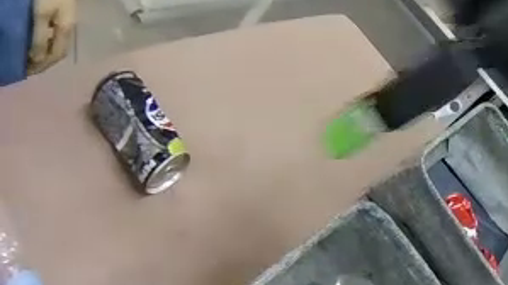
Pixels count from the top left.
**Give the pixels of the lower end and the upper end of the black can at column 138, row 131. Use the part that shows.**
column 173, row 184 and column 105, row 78

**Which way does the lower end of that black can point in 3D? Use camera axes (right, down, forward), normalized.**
x=0.58, y=0.75, z=-0.31

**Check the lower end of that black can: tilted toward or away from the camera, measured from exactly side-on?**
Toward

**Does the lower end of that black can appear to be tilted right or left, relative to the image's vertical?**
Right

